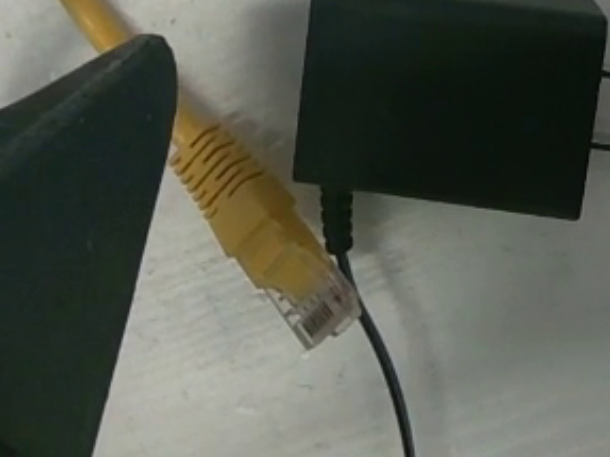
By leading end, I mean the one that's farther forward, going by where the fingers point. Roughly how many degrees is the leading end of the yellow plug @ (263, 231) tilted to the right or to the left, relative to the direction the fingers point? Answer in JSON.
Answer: {"direction": "left", "degrees": 41}
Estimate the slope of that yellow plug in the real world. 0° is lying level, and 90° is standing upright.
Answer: 17°
